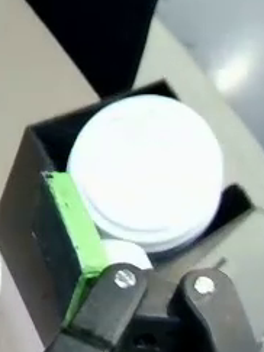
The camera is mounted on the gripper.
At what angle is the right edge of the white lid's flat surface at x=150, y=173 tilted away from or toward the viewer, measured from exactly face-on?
7 degrees away.
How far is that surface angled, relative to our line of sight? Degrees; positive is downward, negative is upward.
-20
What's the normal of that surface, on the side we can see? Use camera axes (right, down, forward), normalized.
(0.08, -0.33, -0.94)
